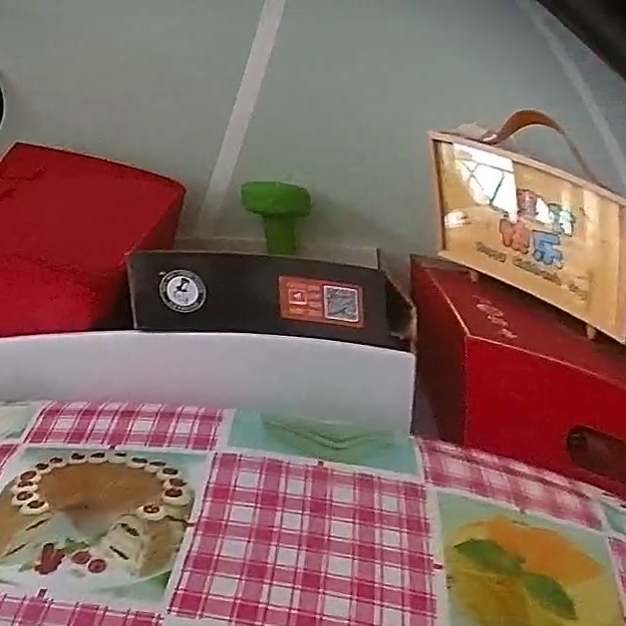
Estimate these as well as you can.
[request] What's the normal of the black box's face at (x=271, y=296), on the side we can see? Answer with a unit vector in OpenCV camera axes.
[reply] [0.11, 0.00, -0.99]
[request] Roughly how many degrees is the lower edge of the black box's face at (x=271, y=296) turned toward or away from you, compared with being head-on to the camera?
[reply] 2 deg toward me.
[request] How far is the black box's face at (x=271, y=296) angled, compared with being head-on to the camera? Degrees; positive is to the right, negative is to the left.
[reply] 3
